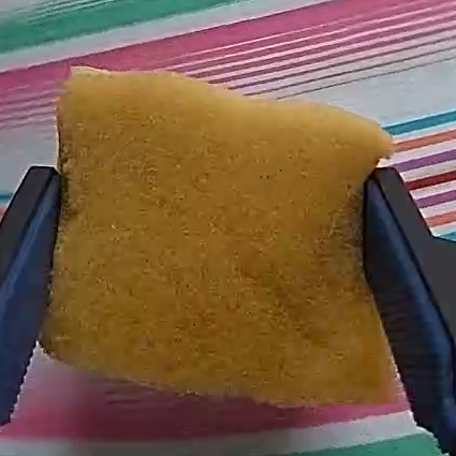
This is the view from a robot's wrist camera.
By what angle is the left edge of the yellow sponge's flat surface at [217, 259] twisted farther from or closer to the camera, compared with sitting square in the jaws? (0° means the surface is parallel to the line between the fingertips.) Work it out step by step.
Normal (right, down, forward): [0.04, 0.15, -0.99]
Line between the fingertips: [1.00, 0.00, 0.03]
Result: 0 deg
